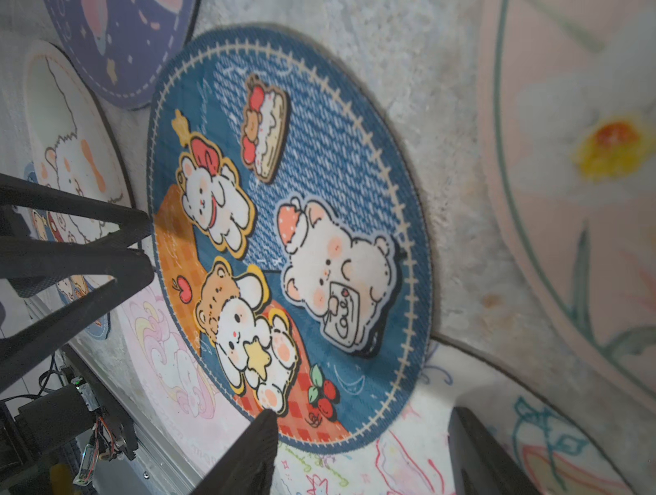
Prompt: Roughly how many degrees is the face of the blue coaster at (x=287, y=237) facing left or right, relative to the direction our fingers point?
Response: left by 30°

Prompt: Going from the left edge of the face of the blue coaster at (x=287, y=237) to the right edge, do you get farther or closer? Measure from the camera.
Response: closer

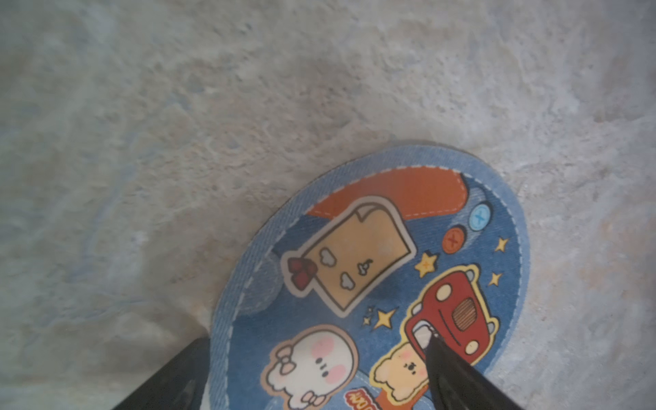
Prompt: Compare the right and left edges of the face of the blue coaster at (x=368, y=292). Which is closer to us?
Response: left

